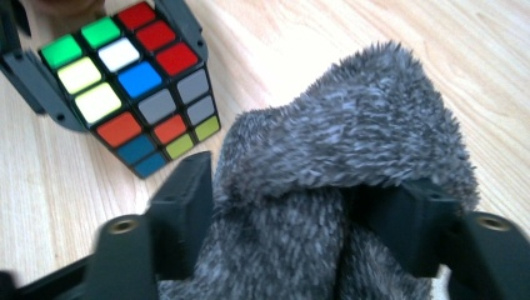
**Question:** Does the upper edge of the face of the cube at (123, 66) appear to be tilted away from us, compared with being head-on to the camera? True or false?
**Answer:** true

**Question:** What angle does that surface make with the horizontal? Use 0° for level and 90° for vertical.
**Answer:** 10 deg

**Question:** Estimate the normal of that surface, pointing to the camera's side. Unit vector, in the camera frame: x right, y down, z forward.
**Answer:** x=0.12, y=-0.33, z=-0.94

